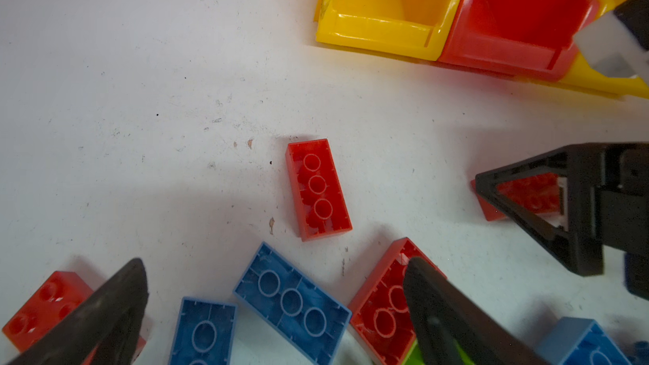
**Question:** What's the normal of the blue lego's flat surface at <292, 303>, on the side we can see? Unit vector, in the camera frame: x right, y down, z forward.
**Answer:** [0.29, -0.32, -0.90]

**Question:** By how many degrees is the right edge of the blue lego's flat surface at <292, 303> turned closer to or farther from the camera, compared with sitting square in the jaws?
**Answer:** 7 degrees farther

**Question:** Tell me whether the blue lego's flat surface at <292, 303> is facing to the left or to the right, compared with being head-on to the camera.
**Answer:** right

